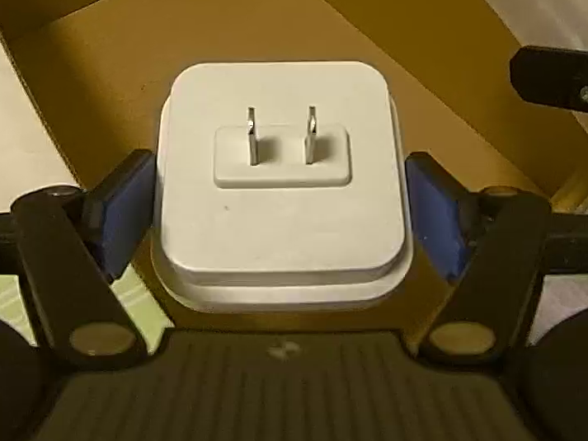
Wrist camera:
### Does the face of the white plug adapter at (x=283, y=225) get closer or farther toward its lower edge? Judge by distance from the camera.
closer

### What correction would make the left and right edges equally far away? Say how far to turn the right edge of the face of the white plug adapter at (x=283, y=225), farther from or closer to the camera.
0°

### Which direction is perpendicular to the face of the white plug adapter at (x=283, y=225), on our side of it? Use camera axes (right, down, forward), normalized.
(0.02, -0.38, -0.92)

